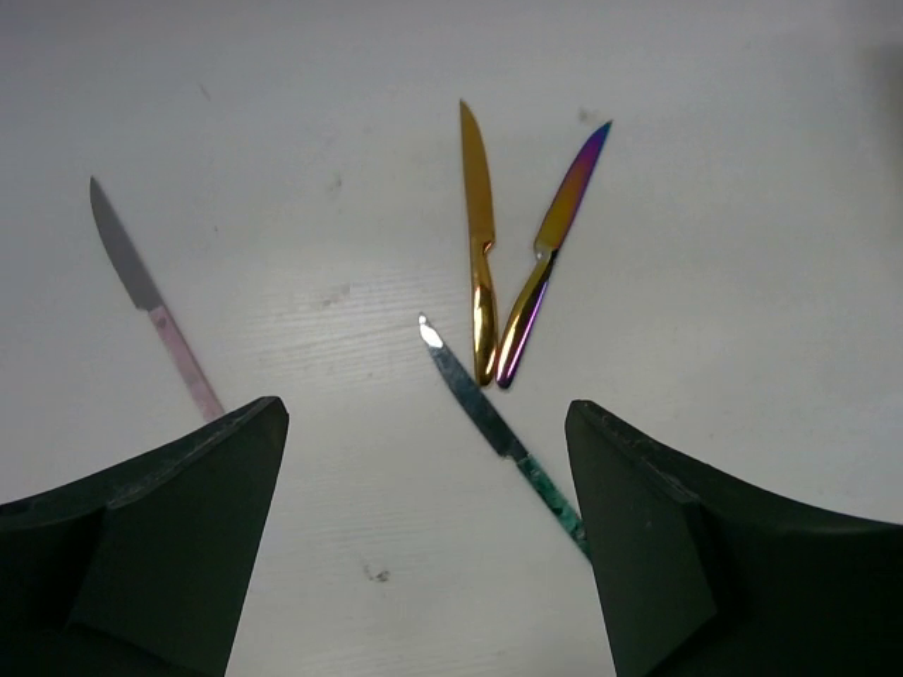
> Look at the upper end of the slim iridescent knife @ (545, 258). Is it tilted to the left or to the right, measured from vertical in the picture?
Right
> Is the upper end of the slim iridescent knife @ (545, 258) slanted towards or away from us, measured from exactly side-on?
Away
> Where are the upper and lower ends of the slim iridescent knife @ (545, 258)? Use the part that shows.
(600, 118) and (495, 385)
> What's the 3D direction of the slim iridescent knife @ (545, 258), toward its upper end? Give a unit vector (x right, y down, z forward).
(0.38, -0.90, 0.21)
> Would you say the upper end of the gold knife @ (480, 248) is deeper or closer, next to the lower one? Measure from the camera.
Deeper
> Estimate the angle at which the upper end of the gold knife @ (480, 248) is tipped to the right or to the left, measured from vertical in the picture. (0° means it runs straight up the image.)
3 degrees left
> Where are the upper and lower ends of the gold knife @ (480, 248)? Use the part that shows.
(472, 99) and (487, 385)
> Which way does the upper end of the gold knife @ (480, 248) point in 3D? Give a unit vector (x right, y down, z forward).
(-0.04, -0.97, 0.23)
